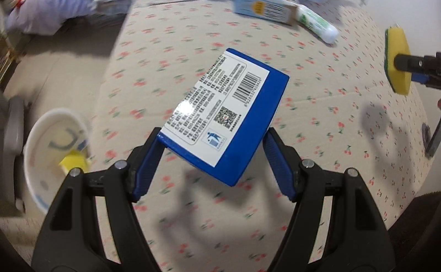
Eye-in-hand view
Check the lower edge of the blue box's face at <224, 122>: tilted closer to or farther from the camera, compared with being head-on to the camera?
Closer
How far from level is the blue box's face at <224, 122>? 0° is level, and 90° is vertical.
3°
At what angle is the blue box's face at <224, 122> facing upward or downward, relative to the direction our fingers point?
Up by 45°
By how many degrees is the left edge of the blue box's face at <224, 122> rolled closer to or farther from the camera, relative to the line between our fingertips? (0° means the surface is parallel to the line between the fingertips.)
Farther by 2°
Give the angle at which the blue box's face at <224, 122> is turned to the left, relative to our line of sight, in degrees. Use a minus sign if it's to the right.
-2
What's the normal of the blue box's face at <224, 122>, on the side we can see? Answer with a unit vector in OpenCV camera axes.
(0.01, -0.24, -0.97)
